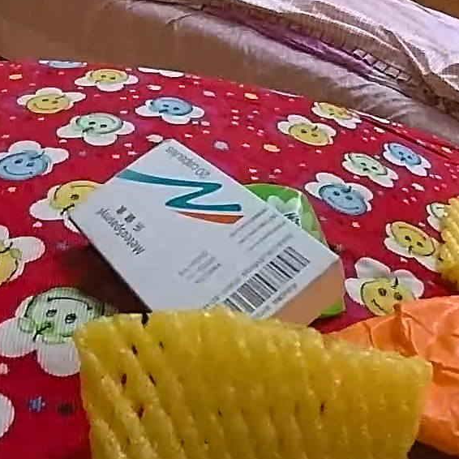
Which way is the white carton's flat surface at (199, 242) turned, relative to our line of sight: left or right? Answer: Left
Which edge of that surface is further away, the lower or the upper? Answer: The upper edge
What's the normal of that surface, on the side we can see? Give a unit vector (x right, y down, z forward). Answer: x=-0.23, y=-0.62, z=-0.75
